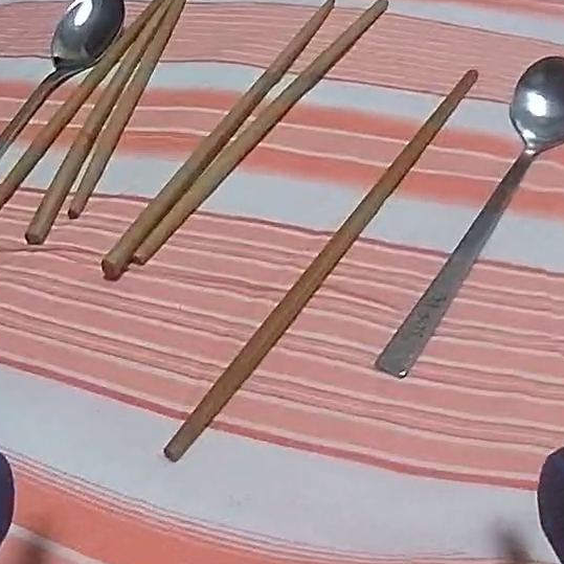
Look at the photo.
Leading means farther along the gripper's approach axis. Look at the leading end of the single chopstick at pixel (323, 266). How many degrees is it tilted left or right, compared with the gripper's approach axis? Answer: 35° right
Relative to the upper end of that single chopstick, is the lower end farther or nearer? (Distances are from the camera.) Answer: Nearer
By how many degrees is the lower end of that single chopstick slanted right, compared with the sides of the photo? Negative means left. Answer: -39
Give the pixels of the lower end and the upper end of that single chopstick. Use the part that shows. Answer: (167, 458) and (475, 71)
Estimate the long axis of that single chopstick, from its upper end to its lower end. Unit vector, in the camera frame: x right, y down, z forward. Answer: [-0.52, 0.61, -0.60]
